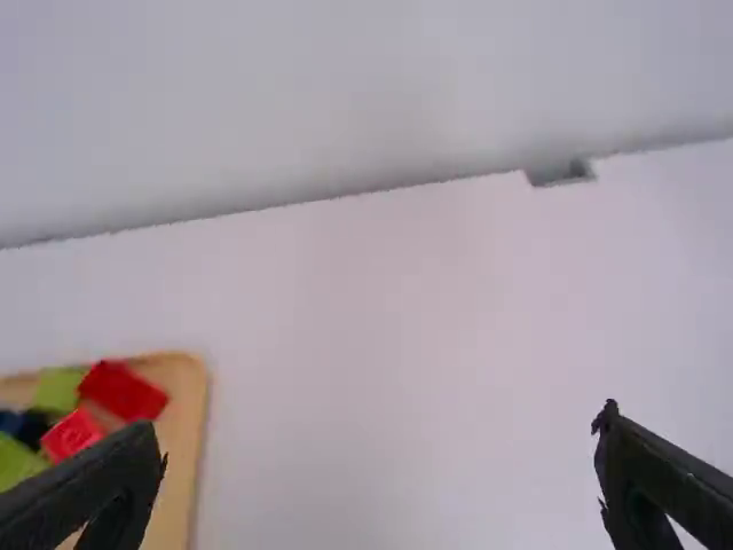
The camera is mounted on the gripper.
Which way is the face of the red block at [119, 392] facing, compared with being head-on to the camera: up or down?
up
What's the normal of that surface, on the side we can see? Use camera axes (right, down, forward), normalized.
(-0.02, -0.53, -0.85)
